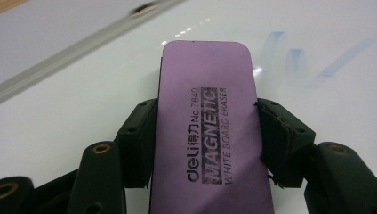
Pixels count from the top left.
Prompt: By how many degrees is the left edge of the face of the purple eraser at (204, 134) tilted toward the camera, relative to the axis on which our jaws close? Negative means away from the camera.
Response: 2

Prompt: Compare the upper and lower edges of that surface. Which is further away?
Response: upper

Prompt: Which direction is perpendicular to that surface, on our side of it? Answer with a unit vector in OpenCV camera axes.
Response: (0.03, -0.39, -0.92)

